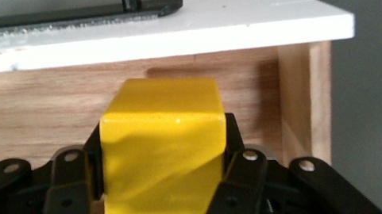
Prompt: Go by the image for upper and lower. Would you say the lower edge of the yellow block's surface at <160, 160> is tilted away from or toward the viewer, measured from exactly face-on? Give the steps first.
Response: Normal (right, down, forward): x=0.01, y=0.39, z=-0.92
Result: away from the viewer

